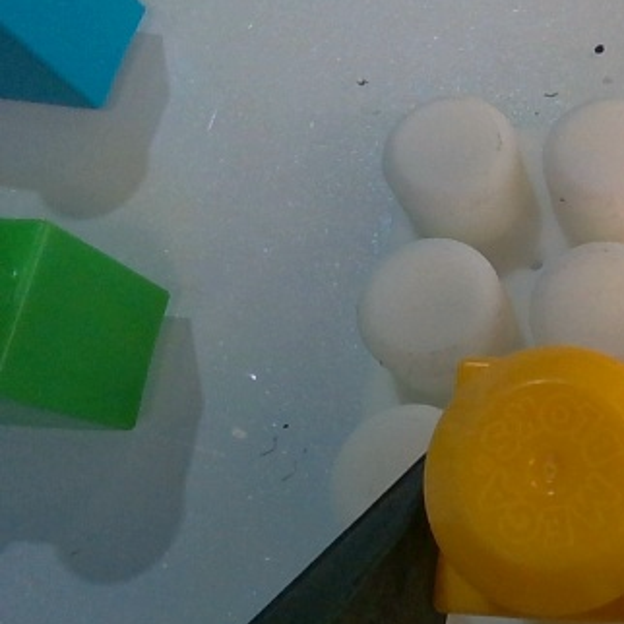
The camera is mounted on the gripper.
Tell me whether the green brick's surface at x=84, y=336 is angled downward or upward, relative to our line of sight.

Down.

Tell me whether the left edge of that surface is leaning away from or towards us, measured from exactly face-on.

Towards.

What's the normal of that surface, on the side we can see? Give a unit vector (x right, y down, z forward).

(0.92, 0.08, -0.37)

